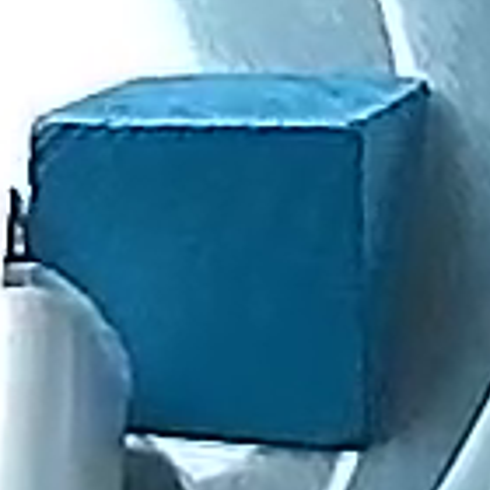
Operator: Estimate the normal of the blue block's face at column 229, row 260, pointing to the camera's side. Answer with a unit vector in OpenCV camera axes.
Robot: x=-0.23, y=0.10, z=-0.97
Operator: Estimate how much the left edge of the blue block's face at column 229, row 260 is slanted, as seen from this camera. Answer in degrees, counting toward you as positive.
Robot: -14
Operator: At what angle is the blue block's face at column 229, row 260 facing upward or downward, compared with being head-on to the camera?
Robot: 6° downward
